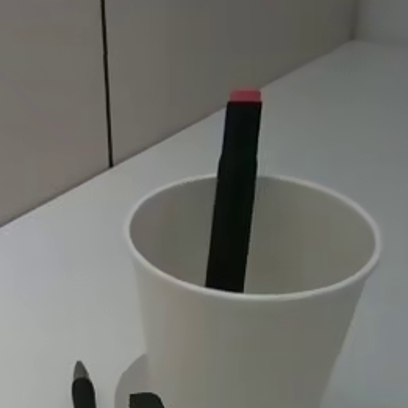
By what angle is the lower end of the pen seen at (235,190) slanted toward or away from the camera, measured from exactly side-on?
4° away from the camera
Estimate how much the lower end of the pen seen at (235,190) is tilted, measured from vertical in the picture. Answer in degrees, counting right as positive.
-6
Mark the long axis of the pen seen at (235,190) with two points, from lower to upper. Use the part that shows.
(225,289) and (245,89)
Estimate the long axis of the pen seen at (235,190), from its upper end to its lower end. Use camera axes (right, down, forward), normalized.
(-0.08, 0.99, 0.09)
